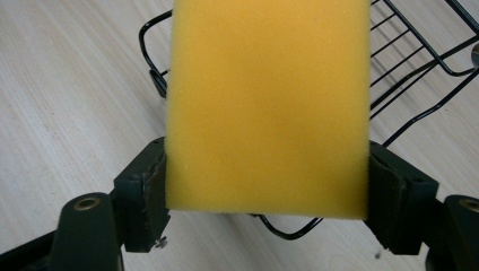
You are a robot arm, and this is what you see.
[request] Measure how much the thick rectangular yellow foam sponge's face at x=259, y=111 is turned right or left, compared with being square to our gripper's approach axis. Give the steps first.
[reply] Normal (right, down, forward): x=-0.03, y=0.00, z=-1.00
Fingers: x=-0.01, y=-0.31, z=0.95
Result: Left by 3 degrees.
